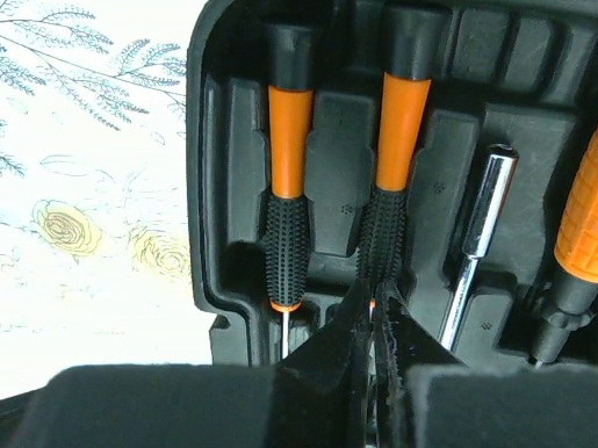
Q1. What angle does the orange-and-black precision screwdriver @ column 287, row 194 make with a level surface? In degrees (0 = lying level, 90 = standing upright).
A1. 1°

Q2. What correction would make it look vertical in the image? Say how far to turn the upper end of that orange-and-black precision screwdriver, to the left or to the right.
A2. turn it 1° left

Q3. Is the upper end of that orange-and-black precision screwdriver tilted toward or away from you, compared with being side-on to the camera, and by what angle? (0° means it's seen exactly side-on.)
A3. 37° toward

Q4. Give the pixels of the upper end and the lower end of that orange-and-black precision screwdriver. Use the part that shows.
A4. column 291, row 24 and column 283, row 356

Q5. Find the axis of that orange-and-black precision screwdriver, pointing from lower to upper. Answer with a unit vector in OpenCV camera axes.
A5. (0.03, -0.81, -0.59)

